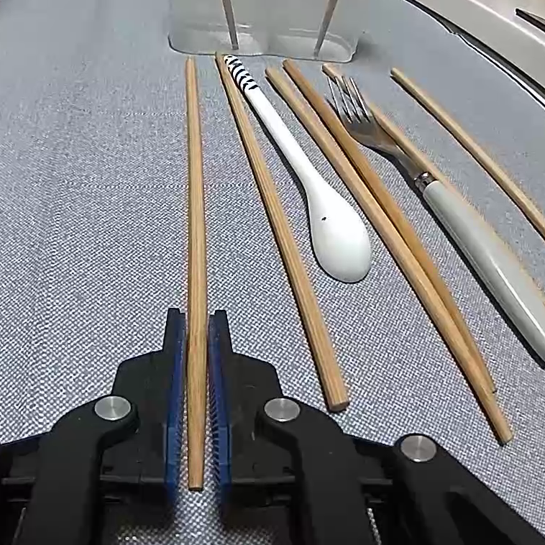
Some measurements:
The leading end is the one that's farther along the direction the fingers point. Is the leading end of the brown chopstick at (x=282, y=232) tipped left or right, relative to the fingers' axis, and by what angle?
left by 7°

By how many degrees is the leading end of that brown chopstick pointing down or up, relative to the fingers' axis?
up by 27°

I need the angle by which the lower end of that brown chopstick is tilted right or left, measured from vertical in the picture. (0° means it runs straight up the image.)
right by 19°

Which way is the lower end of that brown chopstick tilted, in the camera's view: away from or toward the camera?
toward

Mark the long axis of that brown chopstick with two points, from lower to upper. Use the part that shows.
(x=339, y=411) and (x=216, y=55)

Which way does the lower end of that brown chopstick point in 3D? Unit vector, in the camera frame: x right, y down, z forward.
(0.22, 0.76, -0.61)

